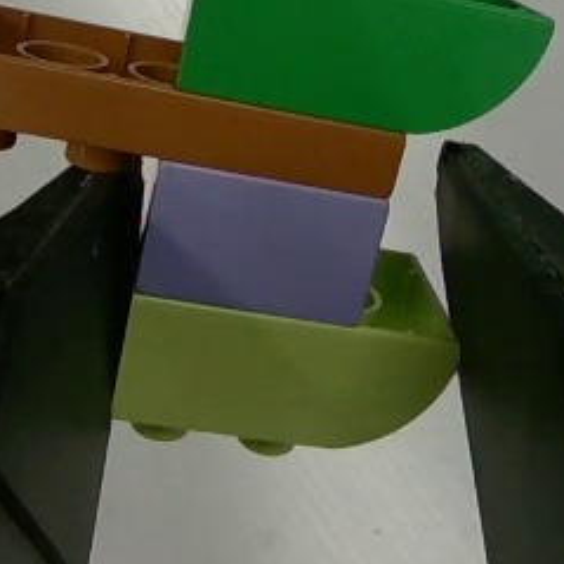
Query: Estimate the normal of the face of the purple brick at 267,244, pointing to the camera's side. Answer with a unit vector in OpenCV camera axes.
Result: (0.10, 0.42, -0.90)
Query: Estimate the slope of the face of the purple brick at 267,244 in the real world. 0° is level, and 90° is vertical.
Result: 26 deg
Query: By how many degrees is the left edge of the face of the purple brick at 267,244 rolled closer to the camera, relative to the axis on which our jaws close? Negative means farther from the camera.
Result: 7
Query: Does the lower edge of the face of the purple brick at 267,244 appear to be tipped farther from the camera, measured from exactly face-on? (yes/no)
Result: Yes
